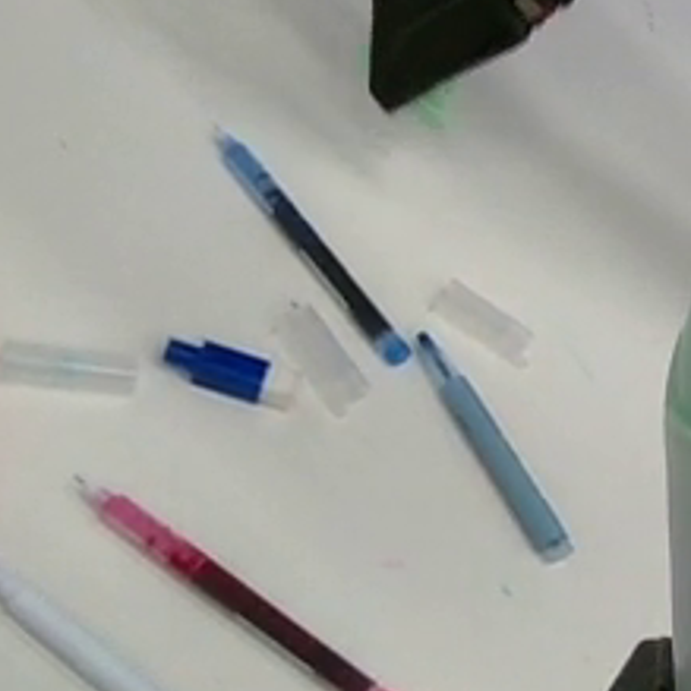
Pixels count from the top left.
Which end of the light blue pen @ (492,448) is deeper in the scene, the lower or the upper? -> Upper.
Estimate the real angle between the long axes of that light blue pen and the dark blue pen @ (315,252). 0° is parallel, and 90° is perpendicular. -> 8 degrees.
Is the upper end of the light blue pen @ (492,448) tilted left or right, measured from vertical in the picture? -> Left.
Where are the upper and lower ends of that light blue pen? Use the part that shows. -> (419,335) and (563,558)
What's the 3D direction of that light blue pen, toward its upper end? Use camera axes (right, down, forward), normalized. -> [-0.44, -0.75, 0.50]
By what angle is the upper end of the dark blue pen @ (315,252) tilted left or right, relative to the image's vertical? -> Left by 39 degrees.
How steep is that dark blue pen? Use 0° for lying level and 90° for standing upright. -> 0 degrees.
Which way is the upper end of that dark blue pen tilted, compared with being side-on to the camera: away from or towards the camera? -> Away.
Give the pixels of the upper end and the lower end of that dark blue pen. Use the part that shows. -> (218,131) and (405,363)
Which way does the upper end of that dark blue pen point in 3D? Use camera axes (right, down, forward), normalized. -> [-0.55, -0.72, 0.42]
